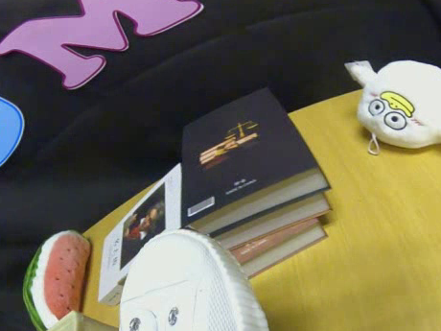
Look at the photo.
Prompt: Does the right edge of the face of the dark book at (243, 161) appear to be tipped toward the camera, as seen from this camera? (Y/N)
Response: Y

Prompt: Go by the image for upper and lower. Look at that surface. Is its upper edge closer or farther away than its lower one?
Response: Farther away.

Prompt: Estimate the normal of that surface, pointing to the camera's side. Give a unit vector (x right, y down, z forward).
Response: (-0.56, -0.67, -0.49)

